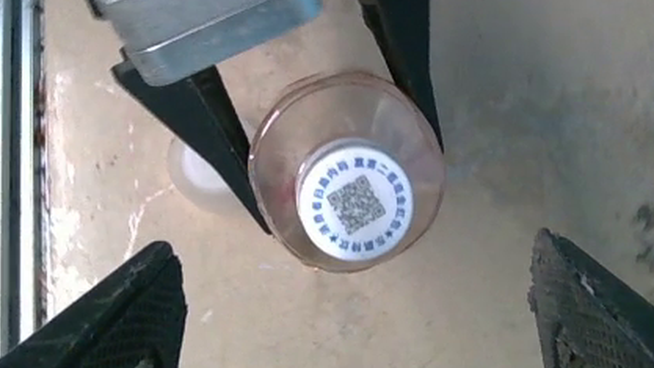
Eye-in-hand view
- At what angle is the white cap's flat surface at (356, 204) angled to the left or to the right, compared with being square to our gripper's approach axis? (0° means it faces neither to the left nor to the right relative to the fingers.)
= 4 degrees right
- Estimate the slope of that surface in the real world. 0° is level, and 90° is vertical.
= 20 degrees
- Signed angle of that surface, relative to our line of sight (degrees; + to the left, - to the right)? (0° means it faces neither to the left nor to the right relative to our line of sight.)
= -3
